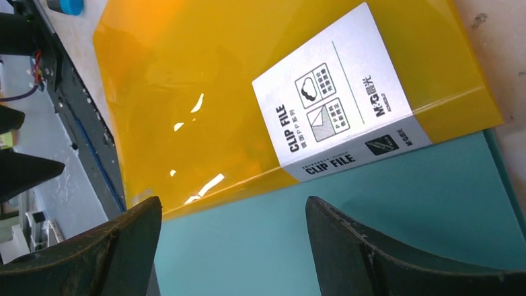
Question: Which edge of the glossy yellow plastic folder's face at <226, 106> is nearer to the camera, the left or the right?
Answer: The right edge

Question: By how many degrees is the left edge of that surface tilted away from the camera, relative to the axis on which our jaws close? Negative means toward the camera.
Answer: 45

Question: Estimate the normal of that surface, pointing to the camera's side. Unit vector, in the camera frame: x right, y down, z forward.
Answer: [-0.64, 0.10, -0.76]

